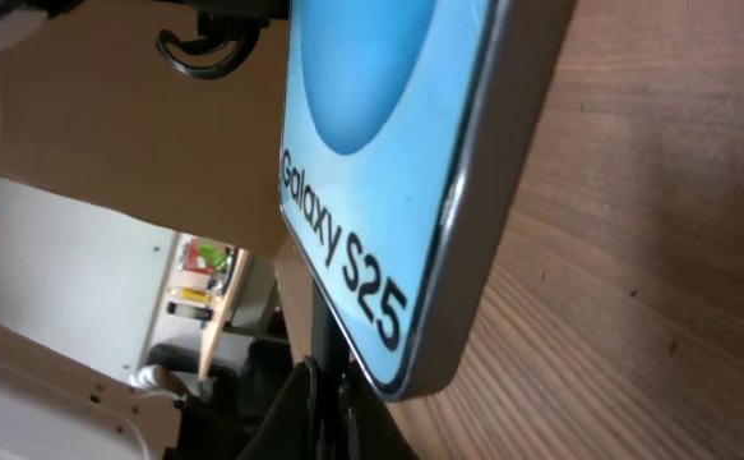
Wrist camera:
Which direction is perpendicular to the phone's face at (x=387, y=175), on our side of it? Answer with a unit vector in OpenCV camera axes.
x=-0.90, y=0.02, z=-0.43
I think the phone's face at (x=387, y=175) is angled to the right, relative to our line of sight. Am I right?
No.
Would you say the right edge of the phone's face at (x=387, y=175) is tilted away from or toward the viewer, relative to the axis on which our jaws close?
Toward the viewer.
